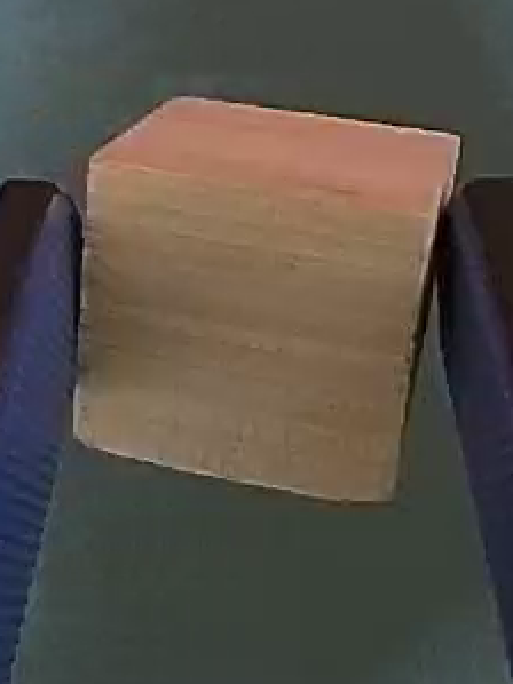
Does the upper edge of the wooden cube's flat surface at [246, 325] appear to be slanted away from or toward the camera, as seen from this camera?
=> toward
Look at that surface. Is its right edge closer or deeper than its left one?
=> closer
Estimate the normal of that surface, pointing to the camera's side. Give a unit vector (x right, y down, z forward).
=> x=-0.28, y=0.47, z=-0.83
